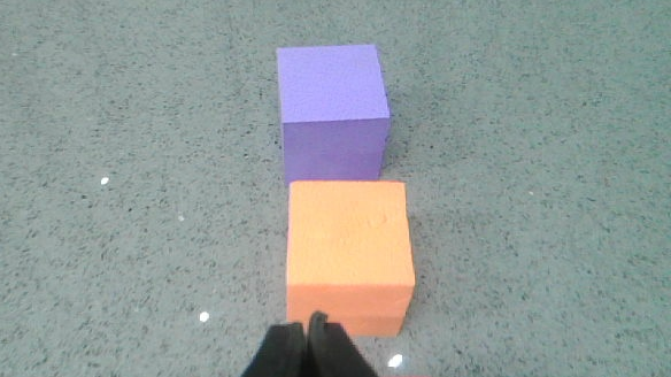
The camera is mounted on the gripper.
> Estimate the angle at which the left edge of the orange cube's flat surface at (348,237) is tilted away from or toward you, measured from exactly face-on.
5° toward me.
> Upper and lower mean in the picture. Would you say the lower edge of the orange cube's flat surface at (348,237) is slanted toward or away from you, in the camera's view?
Toward me.
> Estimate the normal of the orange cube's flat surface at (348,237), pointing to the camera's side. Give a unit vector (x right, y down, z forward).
(0.05, -0.59, -0.80)
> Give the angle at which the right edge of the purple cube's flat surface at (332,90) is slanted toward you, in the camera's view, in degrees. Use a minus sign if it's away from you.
-4
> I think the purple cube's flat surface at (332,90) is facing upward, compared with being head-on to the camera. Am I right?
Yes.
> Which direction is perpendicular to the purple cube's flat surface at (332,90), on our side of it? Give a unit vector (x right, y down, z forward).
(0.06, -0.60, -0.79)
